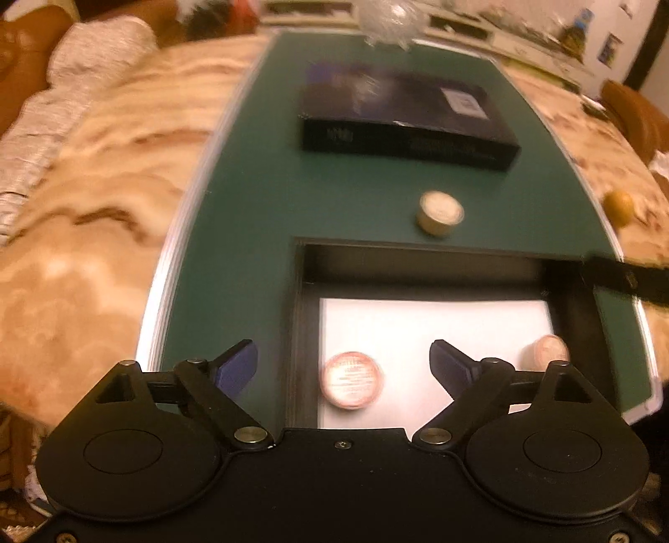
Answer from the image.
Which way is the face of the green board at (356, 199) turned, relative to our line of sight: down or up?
up
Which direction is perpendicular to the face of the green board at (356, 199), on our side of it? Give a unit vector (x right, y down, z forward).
(0.06, -0.49, -0.87)
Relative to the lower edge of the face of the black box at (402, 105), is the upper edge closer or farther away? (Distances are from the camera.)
farther away
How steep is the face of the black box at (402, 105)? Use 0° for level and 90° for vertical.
2°
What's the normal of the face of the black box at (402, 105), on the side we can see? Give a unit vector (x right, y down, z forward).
(0.06, -0.48, -0.88)
